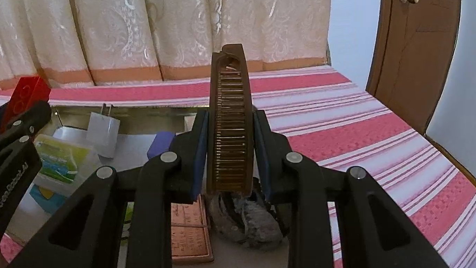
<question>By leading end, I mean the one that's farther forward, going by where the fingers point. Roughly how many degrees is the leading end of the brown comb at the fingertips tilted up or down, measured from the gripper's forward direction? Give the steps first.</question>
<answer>Ends: upper [228, 44]; lower [231, 195]
Axis, lower to upper (right, down, forward): x=-0.04, y=-0.93, z=0.37
Fingers: x=-0.04, y=-0.56, z=0.83
Result: up by 34 degrees</answer>
